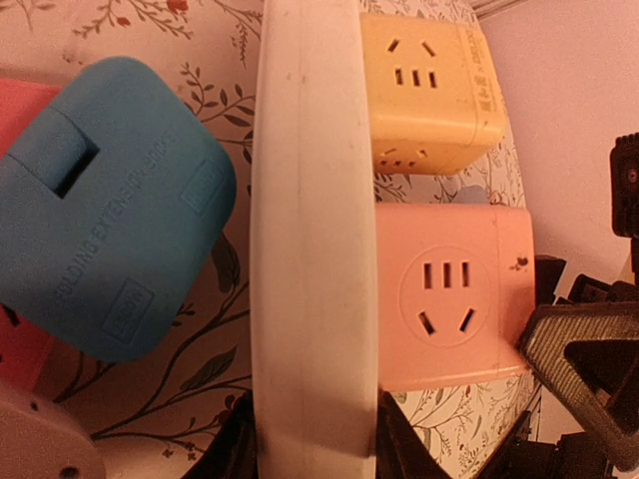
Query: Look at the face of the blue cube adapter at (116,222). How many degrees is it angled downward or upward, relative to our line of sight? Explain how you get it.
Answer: Normal (right, down, forward): x=0.78, y=0.00, z=-0.63
Result: 2 deg up.
